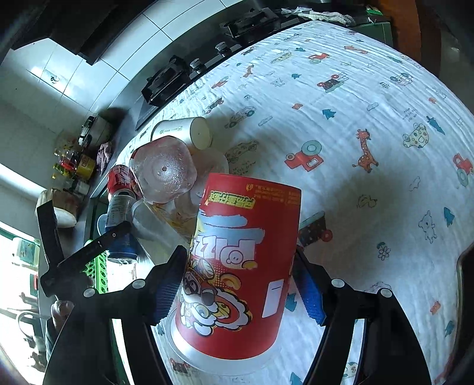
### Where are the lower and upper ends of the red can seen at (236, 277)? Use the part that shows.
(210, 371) and (259, 179)

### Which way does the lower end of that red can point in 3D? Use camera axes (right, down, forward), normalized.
[-0.23, 0.95, -0.22]

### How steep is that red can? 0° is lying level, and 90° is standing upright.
3°

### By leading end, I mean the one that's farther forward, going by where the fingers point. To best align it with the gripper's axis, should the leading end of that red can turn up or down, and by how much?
turn it down by 65°

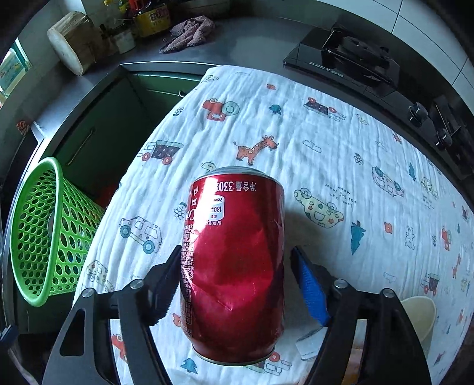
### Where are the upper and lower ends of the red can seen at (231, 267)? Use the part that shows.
(233, 166) and (231, 365)

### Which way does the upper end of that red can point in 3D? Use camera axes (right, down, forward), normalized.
[0.01, -0.93, 0.37]

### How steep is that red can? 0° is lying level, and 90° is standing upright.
0°

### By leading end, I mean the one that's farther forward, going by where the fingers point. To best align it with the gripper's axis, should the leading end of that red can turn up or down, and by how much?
turn it down by 56°

